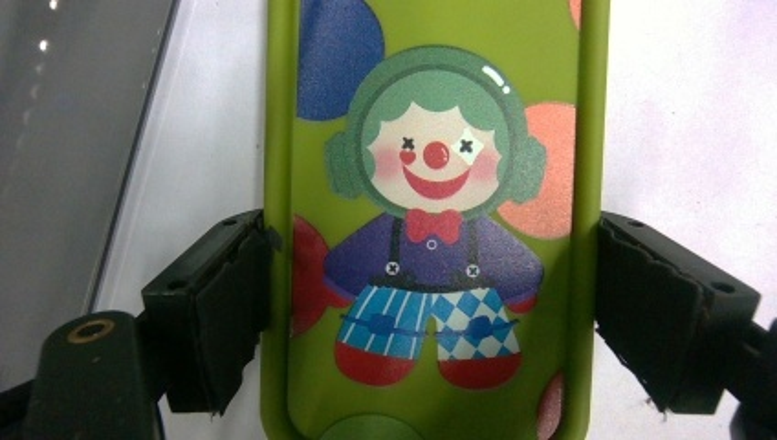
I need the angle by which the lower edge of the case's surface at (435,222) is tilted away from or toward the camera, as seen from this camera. Away by 3 deg
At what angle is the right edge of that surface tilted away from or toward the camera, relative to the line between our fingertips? Toward by 1 deg
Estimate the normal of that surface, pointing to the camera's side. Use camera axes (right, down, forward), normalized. x=-0.02, y=0.05, z=-1.00
